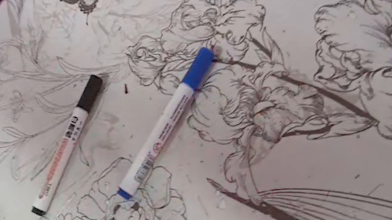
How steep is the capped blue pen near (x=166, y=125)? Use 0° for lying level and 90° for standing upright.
0 deg.
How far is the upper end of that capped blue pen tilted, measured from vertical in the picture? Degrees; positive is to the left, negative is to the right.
-31
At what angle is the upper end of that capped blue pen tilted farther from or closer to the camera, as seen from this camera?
Farther by 7 deg.
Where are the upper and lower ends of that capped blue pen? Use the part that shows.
(x=211, y=48) and (x=121, y=200)
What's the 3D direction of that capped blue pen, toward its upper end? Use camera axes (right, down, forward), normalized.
[0.52, -0.84, 0.17]
